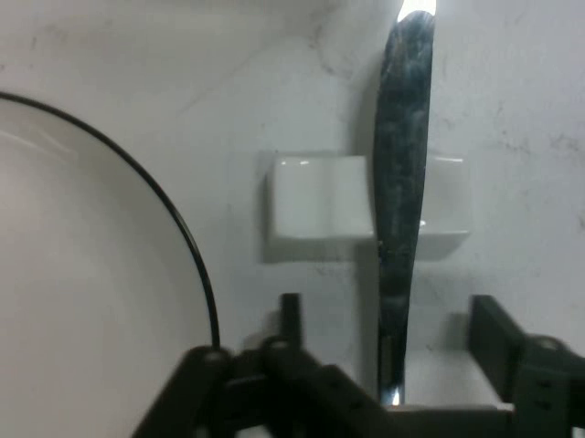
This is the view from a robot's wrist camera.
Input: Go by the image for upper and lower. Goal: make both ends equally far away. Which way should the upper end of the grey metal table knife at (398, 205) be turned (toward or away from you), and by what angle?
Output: Turn it 5 degrees toward me
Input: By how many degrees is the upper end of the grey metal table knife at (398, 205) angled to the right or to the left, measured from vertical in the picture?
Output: 2 degrees to the right
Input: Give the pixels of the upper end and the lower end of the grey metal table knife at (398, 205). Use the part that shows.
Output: (406, 0) and (392, 405)
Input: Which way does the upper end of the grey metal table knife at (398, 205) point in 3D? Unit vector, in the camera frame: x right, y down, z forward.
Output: (0.04, -1.00, 0.04)
